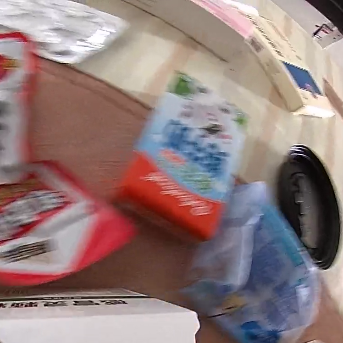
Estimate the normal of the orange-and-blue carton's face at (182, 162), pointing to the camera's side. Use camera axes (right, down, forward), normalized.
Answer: x=0.41, y=-0.36, z=-0.84
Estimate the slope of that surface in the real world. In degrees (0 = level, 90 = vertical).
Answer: 1°
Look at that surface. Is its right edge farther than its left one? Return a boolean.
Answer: True
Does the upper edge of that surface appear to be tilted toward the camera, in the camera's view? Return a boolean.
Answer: False
